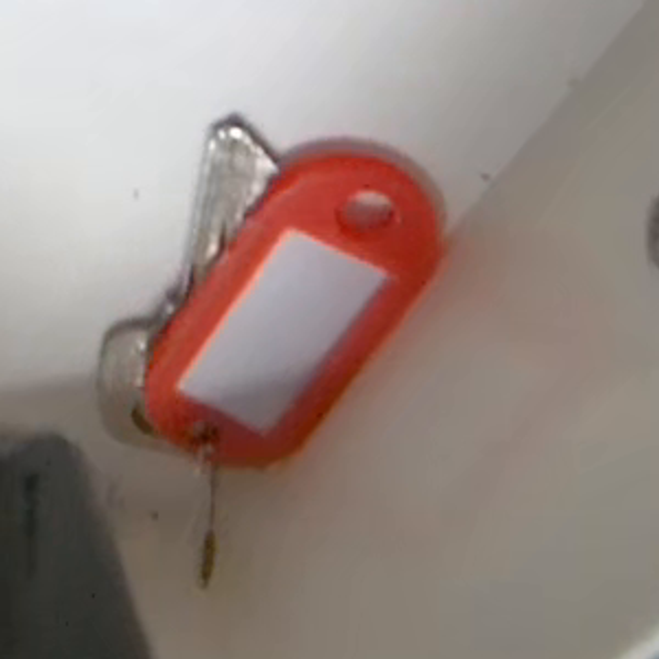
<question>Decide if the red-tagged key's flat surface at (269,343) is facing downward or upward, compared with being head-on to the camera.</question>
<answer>down</answer>
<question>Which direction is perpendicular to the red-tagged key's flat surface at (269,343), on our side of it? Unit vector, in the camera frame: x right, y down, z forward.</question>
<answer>[0.02, 0.75, -0.66]</answer>
